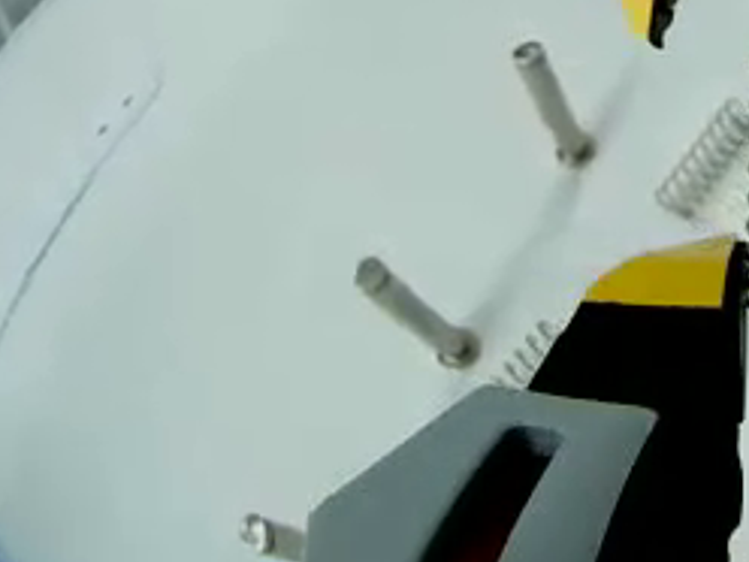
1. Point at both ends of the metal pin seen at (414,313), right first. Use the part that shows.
(474,360) and (358,264)
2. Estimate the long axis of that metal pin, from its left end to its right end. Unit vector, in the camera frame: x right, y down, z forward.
x=0.53, y=0.45, z=0.72
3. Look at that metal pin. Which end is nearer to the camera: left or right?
The left end.
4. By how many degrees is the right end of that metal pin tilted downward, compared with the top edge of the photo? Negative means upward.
40
